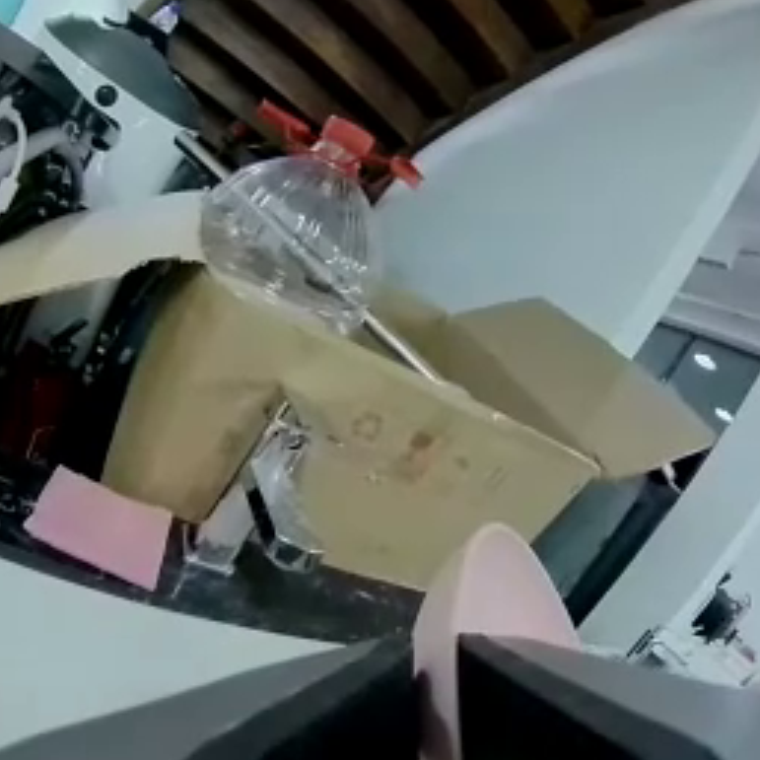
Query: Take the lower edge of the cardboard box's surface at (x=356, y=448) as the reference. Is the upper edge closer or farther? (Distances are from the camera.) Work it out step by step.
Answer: Normal (right, down, forward): x=0.25, y=0.42, z=-0.87
Result: closer
